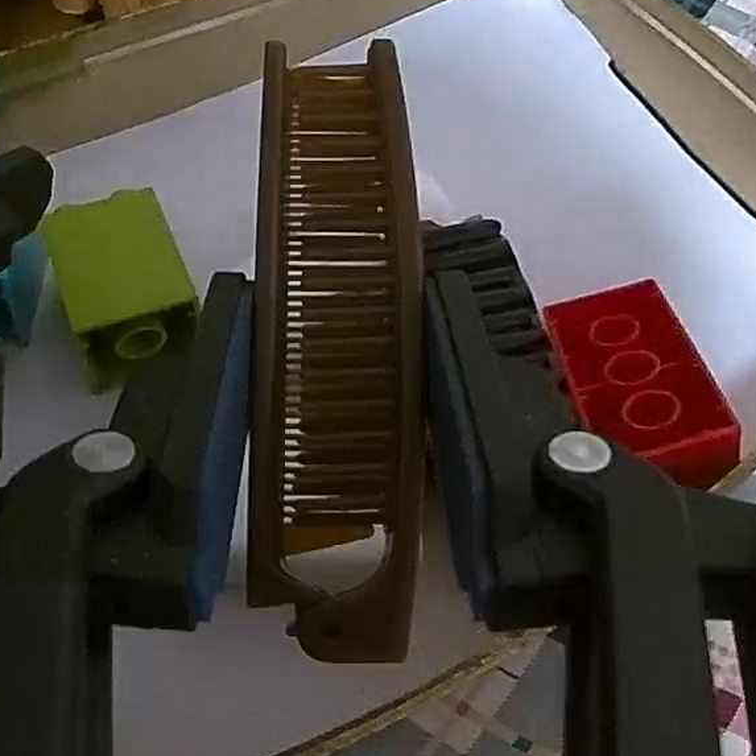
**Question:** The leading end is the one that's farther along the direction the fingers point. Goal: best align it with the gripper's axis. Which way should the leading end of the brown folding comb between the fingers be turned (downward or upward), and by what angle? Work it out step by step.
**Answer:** Ends: upper (343, 39); lower (328, 661)
Axis, lower to upper (right, down, forward): (0.00, -0.94, 0.34)
Fingers: (-0.05, -0.58, 0.81)
Result: turn it 35° down

